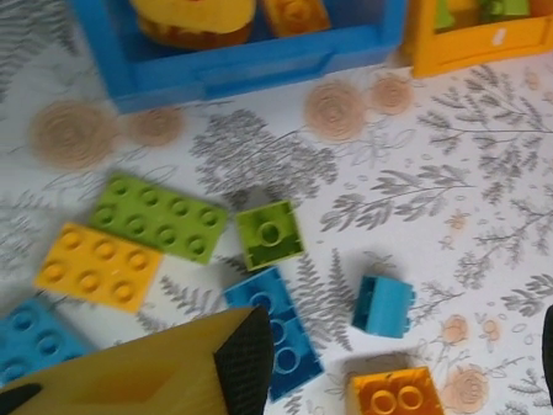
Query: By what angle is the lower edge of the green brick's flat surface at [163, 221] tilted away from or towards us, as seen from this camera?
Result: 6° towards us
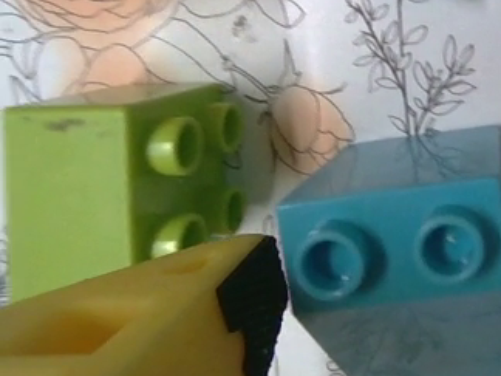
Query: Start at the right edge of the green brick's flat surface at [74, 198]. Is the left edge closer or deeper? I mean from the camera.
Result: Deeper
